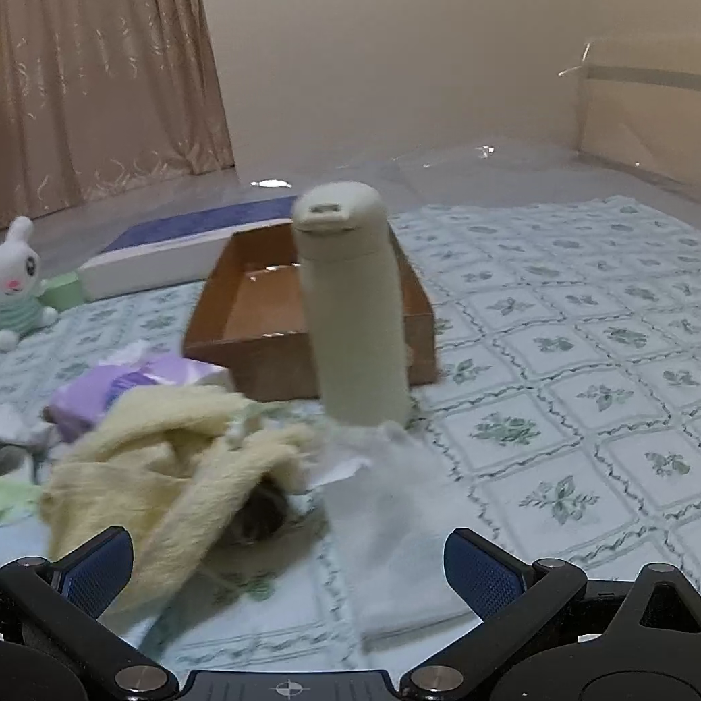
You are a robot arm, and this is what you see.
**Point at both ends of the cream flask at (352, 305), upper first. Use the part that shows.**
(334, 182) and (367, 430)

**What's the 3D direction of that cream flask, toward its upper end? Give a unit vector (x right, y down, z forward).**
(-0.11, -0.88, -0.47)

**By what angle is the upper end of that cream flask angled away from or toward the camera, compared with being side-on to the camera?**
toward the camera by 24 degrees

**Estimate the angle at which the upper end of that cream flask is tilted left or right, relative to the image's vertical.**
left by 8 degrees

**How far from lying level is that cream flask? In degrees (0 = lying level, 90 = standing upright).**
89 degrees

